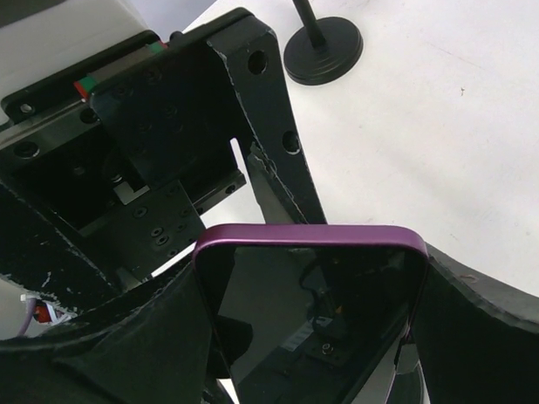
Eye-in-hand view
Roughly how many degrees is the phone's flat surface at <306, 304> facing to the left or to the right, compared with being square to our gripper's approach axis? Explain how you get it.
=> Normal (right, down, forward): [-0.12, 0.50, -0.86]
Fingers: [0.06, -0.79, 0.61]
Result: to the left by 2°
